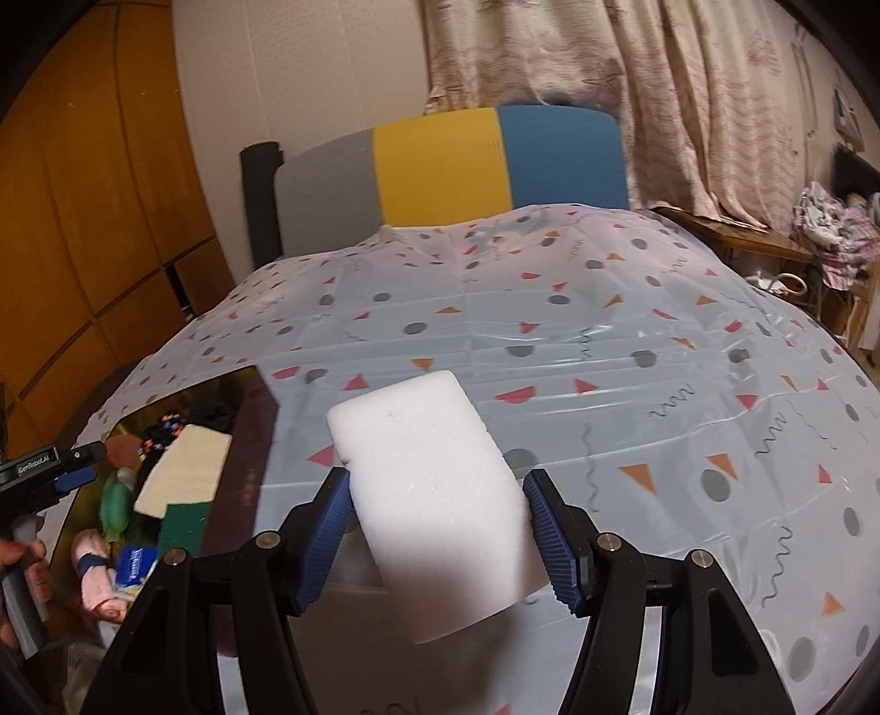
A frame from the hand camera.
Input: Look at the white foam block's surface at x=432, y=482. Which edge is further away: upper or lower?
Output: Upper
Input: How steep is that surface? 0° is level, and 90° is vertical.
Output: 15 degrees
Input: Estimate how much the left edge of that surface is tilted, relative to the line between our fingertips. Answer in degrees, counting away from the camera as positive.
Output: 0
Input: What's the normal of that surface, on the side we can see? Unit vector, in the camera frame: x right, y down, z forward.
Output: x=0.01, y=-0.68, z=-0.73
